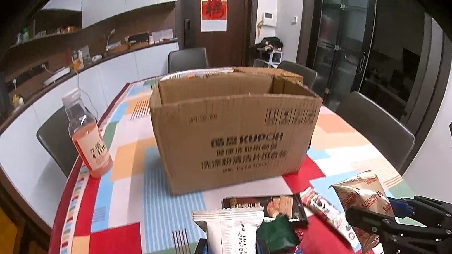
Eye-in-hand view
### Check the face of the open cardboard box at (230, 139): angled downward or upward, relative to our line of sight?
Down

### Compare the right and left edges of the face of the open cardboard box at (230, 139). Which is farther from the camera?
Right

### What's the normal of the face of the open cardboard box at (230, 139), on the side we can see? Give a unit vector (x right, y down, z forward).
x=0.25, y=0.47, z=-0.85

